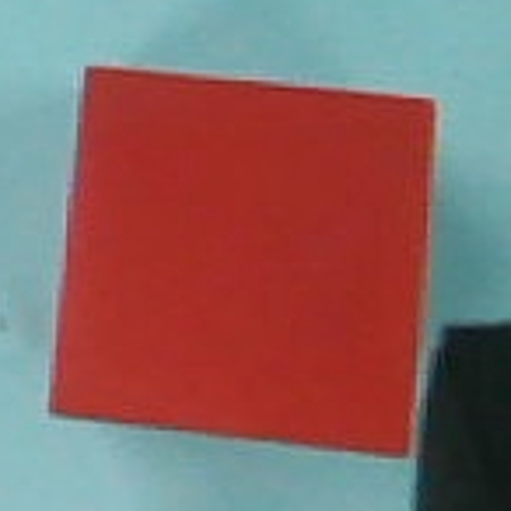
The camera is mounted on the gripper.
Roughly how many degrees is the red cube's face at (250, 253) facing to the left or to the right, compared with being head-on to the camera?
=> 5 degrees right.
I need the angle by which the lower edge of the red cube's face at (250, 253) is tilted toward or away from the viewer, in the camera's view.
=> 5 degrees toward.
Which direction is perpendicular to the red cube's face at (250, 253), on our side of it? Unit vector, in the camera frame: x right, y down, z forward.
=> [0.09, -0.08, -0.99]
